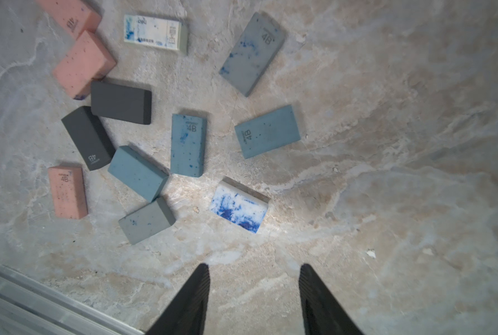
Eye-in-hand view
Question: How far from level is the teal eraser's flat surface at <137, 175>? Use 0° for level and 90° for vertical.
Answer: 1 degree

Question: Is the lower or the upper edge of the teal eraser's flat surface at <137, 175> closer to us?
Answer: upper

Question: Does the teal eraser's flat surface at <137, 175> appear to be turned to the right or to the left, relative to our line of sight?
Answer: left

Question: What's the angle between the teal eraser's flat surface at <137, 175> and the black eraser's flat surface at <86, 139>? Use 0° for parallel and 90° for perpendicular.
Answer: 1 degree

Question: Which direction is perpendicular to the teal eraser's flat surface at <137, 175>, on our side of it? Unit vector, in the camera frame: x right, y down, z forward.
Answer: x=-0.13, y=0.19, z=-0.97

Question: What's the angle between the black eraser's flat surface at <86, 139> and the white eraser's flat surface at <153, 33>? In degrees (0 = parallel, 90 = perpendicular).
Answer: 1 degree

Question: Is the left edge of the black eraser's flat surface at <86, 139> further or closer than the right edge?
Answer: further

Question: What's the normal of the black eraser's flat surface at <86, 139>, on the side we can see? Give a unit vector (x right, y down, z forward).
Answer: x=-0.14, y=0.21, z=-0.97

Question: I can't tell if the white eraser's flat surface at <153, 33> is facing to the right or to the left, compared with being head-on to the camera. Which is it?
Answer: left

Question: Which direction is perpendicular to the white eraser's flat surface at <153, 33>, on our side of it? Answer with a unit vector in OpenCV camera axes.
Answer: x=-0.17, y=0.21, z=-0.96

